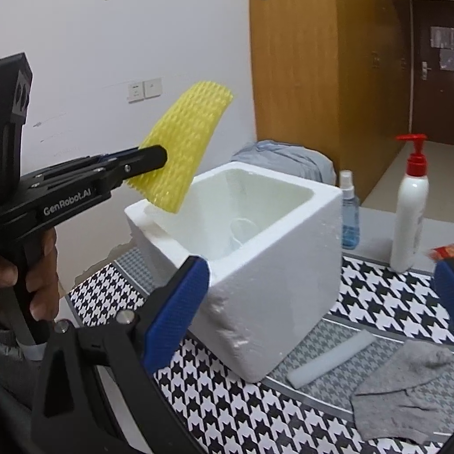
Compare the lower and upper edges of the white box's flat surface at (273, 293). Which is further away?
Lower.
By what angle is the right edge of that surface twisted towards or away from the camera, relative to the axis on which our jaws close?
56 degrees away.
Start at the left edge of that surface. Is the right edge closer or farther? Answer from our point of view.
Farther.
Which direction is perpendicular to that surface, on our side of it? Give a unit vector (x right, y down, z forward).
x=0.60, y=0.32, z=-0.73
